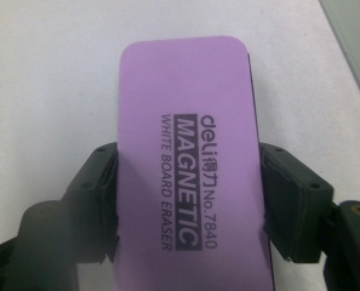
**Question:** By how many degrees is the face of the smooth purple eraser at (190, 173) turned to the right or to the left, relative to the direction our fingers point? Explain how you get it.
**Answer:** Normal (right, down, forward): (-0.03, -0.21, -0.98)
Fingers: (-0.06, -0.31, 0.95)
Result: To the left by 7 degrees

